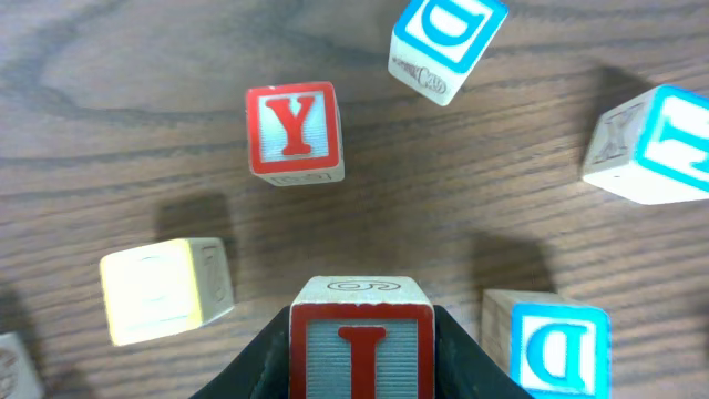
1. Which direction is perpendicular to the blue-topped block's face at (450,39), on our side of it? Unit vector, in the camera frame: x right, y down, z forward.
x=-0.04, y=-0.06, z=-1.00
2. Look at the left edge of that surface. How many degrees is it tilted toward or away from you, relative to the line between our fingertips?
away by 2 degrees
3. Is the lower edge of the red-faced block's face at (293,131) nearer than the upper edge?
yep
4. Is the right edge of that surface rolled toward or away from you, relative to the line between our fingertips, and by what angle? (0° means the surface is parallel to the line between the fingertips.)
toward by 1 degree
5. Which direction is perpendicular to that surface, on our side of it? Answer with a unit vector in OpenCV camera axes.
x=-0.02, y=-0.08, z=-1.00
